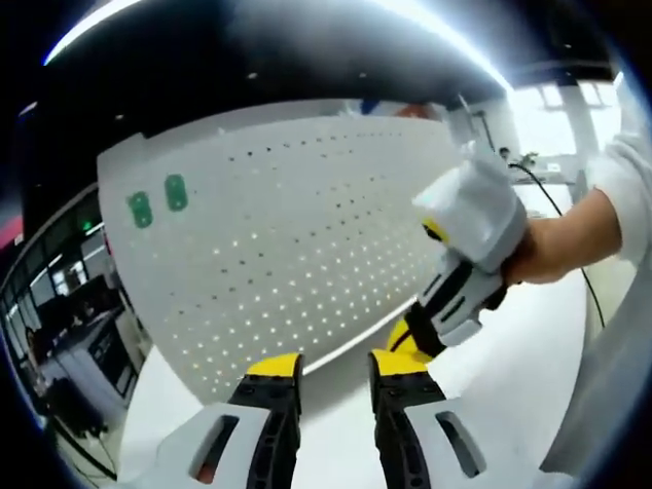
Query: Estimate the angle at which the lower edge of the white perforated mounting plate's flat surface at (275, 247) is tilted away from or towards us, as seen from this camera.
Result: 4° away from us
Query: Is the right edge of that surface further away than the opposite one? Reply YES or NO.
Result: YES
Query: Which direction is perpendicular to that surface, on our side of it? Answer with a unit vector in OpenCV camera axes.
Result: x=0.47, y=0.07, z=-0.88
